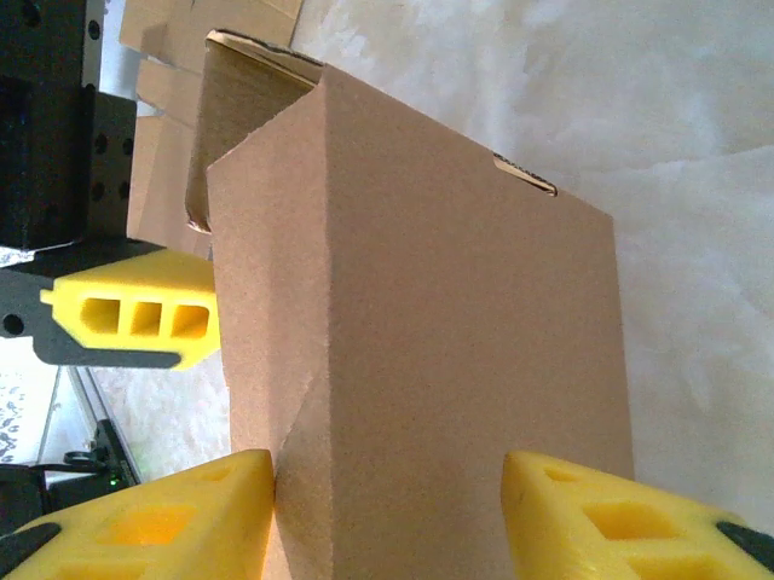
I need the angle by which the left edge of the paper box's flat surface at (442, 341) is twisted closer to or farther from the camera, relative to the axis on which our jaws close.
46° closer to the camera.
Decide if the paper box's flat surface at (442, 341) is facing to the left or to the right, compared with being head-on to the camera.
To the right.
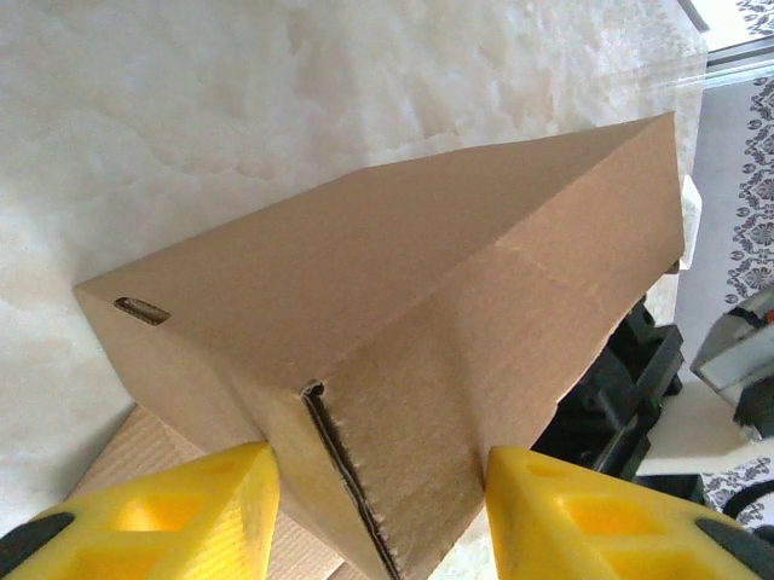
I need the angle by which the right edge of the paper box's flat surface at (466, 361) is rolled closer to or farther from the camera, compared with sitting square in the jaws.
40° farther from the camera.
